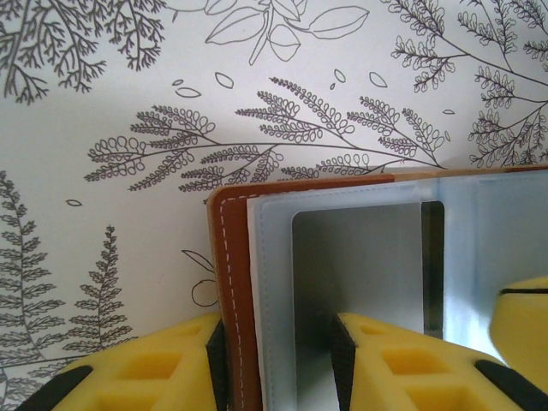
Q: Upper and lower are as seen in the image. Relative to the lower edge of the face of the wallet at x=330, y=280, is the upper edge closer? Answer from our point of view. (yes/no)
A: yes
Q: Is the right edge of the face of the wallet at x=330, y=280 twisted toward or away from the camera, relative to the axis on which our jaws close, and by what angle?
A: 22° away
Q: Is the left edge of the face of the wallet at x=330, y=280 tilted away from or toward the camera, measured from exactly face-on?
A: toward
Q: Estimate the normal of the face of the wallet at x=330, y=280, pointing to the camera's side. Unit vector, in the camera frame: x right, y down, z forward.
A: x=0.36, y=0.11, z=-0.93
